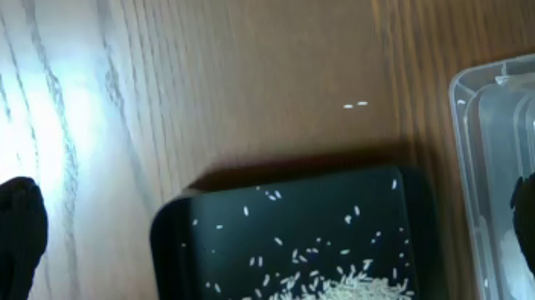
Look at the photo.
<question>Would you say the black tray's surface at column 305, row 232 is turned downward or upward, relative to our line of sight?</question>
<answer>down</answer>
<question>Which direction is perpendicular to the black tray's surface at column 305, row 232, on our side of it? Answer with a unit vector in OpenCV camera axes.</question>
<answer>(0.03, 0.24, -0.97)</answer>
